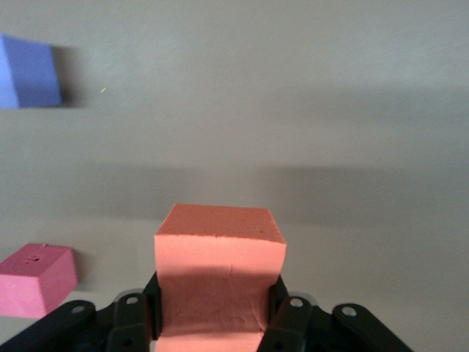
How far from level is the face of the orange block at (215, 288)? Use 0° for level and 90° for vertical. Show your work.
Normal (right, down, forward): x=0.04, y=0.23, z=-0.97
Up: x=-0.07, y=0.31, z=-0.95
Result: 8°
